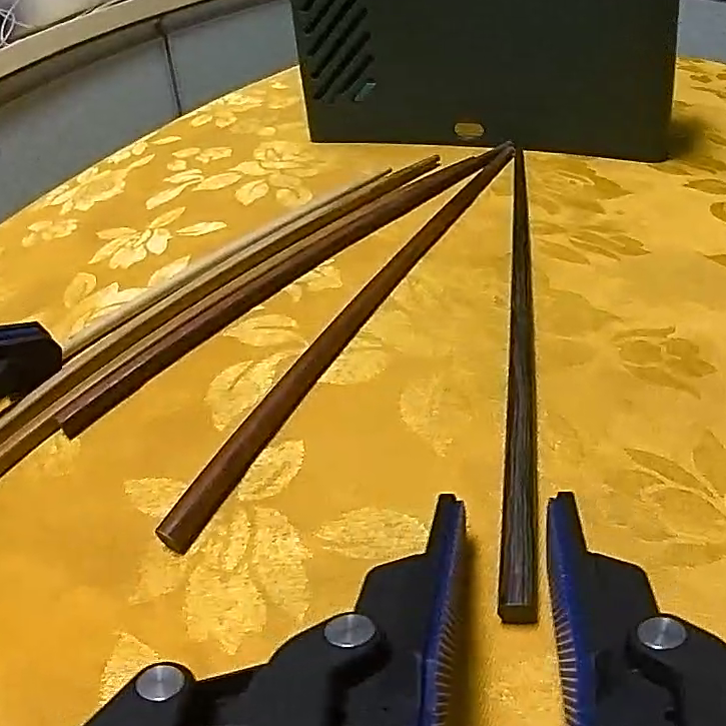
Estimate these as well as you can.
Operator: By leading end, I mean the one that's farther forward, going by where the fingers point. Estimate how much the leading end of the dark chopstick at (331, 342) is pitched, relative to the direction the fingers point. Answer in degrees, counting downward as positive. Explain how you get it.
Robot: Ends: upper (510, 150); lower (166, 546)
Axis, lower to upper (right, down, forward): (0.47, -0.59, 0.66)
Fingers: (0.22, -0.25, 0.94)
Result: -24
